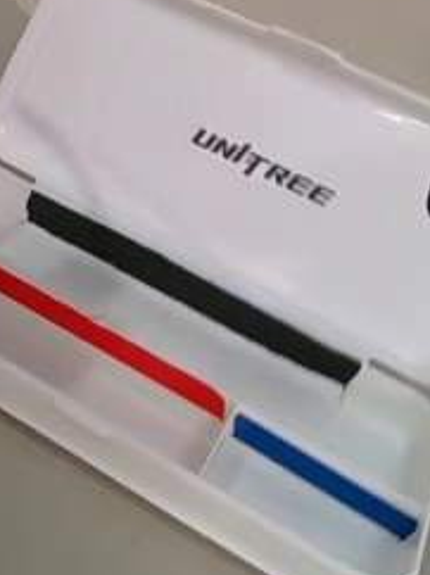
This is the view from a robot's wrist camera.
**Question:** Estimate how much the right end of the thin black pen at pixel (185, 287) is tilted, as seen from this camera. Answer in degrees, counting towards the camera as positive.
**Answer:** 1

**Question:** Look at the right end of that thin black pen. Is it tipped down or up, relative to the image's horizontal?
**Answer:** Down.

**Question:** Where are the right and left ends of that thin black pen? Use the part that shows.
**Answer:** (355, 378) and (27, 202)

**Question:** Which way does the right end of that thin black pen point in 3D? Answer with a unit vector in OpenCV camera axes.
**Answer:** (0.88, 0.47, 0.01)

